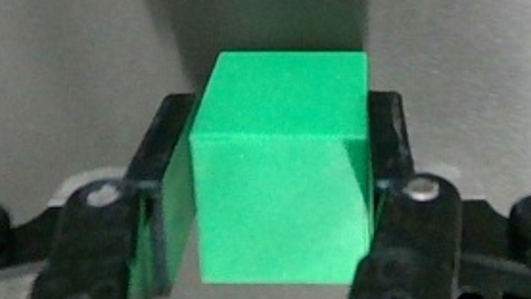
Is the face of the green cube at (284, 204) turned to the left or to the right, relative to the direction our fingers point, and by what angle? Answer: 3 degrees left
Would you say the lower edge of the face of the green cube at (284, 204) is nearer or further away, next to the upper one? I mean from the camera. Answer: further away
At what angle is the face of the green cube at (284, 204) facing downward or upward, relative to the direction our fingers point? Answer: 6 degrees down
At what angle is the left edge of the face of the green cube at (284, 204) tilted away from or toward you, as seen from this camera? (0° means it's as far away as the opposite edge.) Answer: 7 degrees away
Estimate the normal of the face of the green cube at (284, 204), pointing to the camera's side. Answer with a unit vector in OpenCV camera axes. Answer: (-0.13, 0.51, -0.85)
